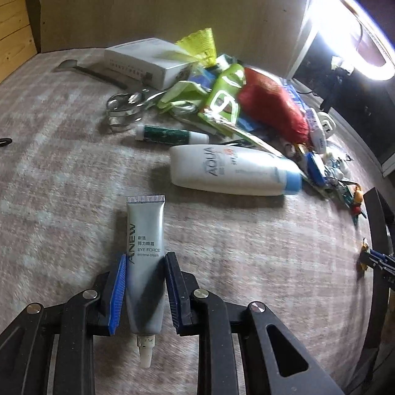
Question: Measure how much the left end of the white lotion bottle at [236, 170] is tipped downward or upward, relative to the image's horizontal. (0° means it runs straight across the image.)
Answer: 7 degrees upward

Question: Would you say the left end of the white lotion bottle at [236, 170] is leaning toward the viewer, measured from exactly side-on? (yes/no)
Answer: Yes

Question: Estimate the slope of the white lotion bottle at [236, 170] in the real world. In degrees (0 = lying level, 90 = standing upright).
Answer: 4 degrees

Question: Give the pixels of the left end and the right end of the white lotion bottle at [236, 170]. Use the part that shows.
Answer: [169, 164] and [302, 181]

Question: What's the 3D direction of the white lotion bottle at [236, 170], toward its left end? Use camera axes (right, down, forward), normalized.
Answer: x=-0.96, y=-0.05, z=-0.26

